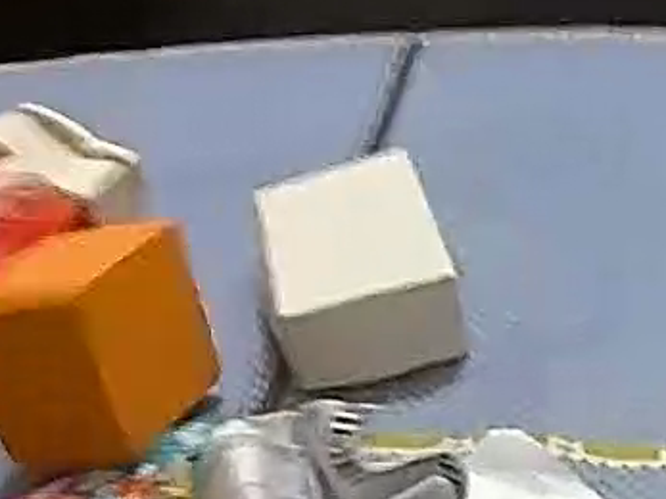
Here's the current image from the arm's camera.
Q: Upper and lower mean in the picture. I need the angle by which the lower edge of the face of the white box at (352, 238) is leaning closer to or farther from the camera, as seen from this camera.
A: 53° closer to the camera
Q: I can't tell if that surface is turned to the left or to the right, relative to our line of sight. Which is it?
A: to the left
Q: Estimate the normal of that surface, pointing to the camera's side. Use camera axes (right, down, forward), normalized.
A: [-0.22, -0.78, -0.59]
